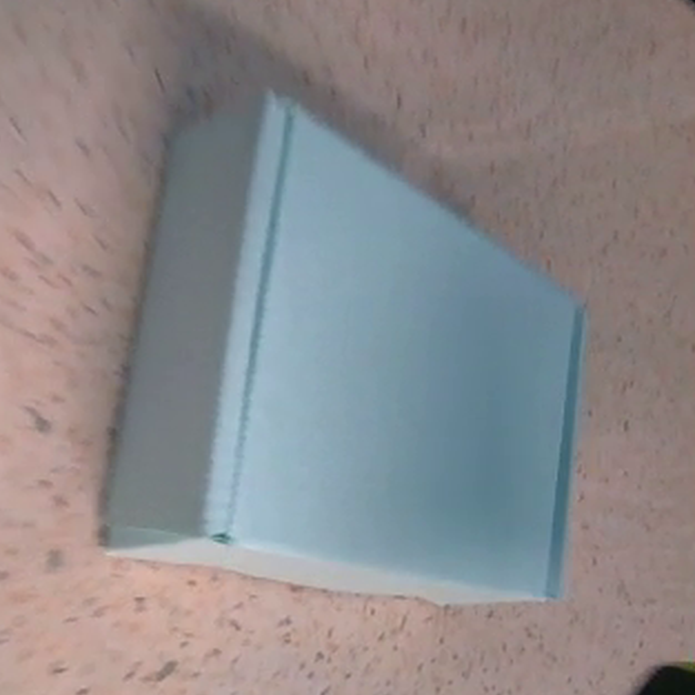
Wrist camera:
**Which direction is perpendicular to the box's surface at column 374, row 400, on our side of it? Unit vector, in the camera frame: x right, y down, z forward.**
[0.76, -0.06, -0.65]

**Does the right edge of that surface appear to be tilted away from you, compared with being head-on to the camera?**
Yes.

